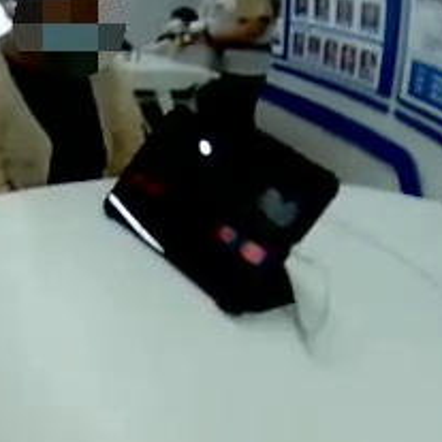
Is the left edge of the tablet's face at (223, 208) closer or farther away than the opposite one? farther away
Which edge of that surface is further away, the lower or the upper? the upper edge
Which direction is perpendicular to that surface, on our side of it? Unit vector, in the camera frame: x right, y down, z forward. [-0.52, -0.39, -0.76]
